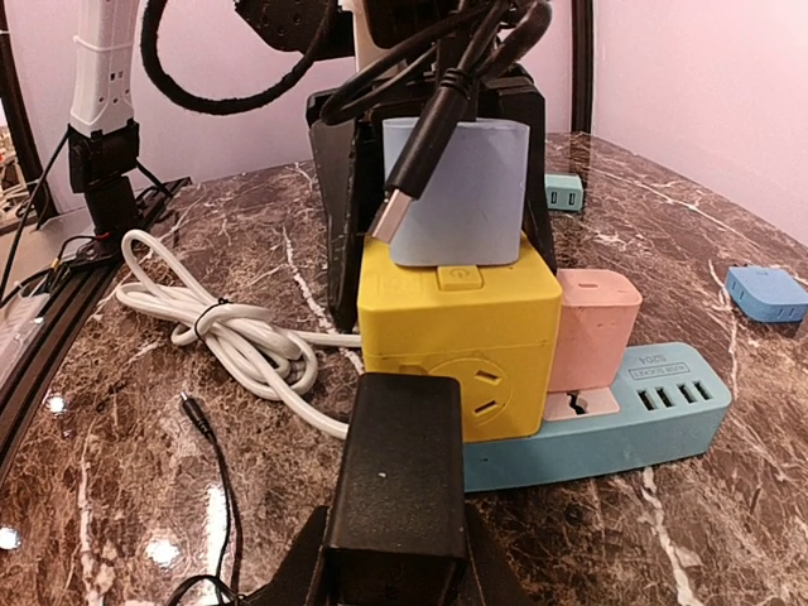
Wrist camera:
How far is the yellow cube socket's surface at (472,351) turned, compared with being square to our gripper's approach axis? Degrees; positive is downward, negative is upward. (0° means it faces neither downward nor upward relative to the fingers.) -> 7
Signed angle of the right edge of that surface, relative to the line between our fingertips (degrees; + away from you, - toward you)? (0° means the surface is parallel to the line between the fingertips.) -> 3
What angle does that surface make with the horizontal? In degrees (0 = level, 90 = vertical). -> 88 deg
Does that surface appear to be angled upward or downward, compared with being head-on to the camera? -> down
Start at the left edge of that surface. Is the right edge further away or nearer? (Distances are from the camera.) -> further away
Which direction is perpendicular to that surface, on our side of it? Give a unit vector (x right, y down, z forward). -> [0.07, 0.53, -0.85]
